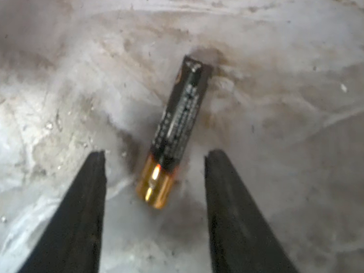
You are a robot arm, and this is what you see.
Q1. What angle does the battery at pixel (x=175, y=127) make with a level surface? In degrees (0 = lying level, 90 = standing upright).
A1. 0 deg

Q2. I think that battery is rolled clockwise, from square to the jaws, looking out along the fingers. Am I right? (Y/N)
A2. Y

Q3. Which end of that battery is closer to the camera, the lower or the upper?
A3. the upper end

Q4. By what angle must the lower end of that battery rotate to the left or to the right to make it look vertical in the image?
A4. turn it to the right by 19 deg

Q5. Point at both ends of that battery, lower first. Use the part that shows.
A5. (x=148, y=204) and (x=198, y=60)

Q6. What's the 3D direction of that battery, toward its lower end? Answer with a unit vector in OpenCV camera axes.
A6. (-0.37, 0.88, 0.30)

